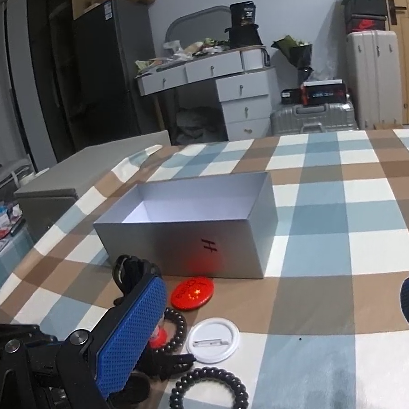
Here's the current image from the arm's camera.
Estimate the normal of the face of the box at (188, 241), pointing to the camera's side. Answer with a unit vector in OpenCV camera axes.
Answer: (-0.37, 0.49, -0.79)
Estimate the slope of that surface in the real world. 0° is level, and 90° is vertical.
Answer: 89 deg
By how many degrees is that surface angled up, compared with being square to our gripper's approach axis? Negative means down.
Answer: -13
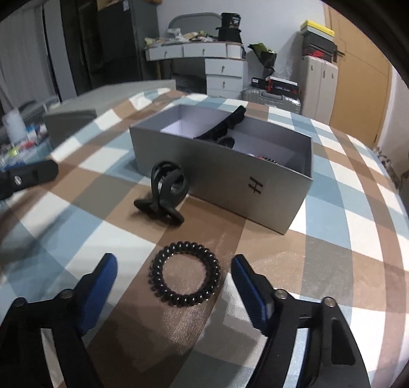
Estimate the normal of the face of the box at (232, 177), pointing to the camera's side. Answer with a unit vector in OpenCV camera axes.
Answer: (-0.47, 0.57, -0.68)
